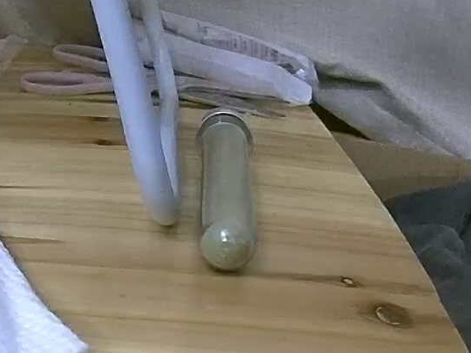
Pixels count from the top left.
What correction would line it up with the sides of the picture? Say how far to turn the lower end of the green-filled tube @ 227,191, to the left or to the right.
Turn it 1° left
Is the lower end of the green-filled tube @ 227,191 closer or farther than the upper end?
Closer
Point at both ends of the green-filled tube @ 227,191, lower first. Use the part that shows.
228,273 and 224,110
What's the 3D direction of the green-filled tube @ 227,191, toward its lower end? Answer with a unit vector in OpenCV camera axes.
[0.02, 0.45, -0.89]
